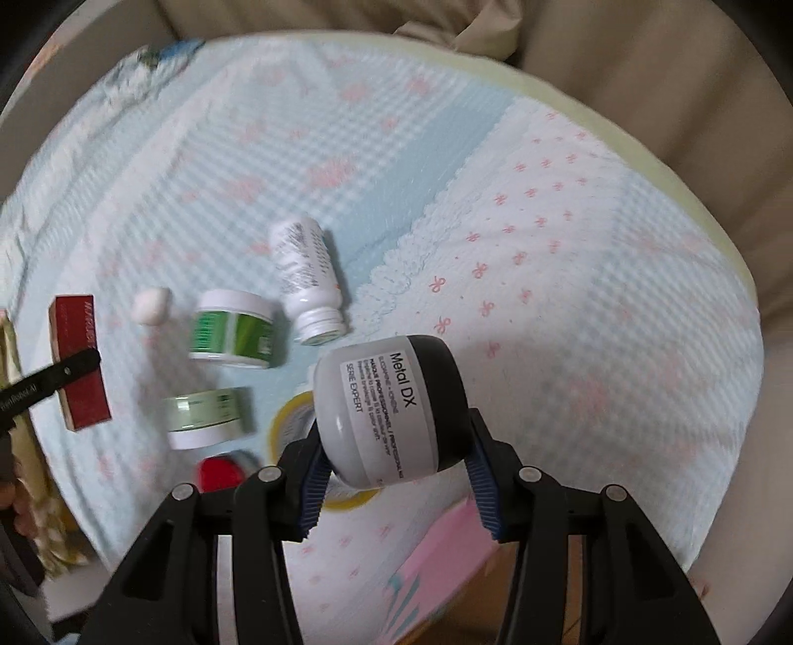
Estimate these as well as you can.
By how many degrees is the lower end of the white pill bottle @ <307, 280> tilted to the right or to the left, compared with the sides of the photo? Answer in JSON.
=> {"direction": "right", "degrees": 14}
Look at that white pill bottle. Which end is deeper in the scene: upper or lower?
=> the upper end
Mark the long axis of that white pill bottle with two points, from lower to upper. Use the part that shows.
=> <323, 343> and <293, 217>
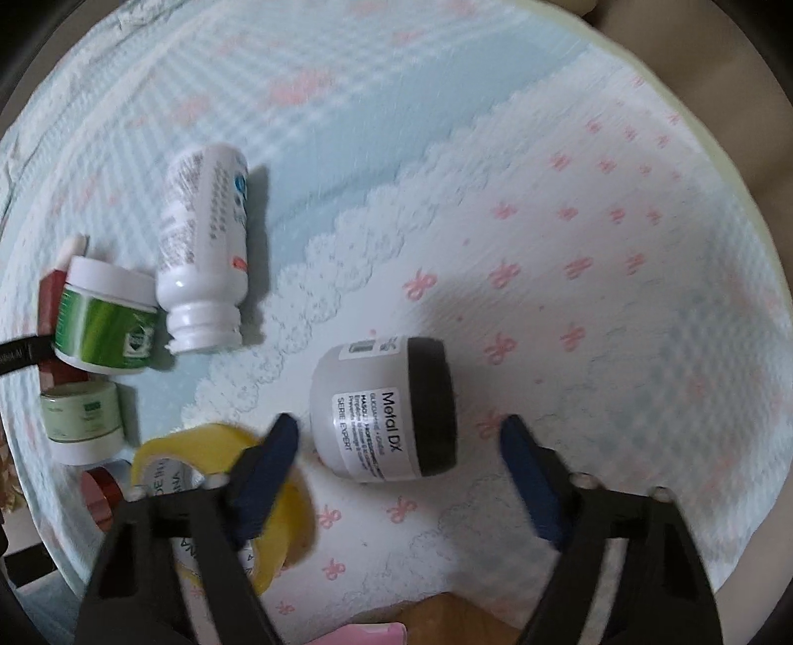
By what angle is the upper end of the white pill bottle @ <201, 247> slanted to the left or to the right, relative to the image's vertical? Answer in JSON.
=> {"direction": "right", "degrees": 2}
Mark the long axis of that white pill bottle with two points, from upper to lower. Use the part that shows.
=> <212, 143> and <205, 351>
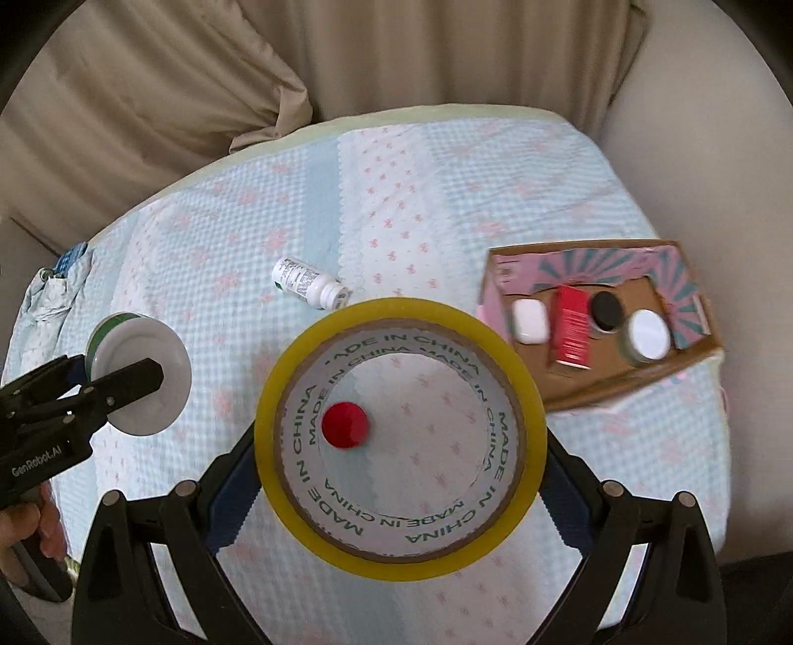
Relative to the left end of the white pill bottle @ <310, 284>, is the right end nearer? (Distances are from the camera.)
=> yes
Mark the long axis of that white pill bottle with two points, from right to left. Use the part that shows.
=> <347, 304> and <274, 265>
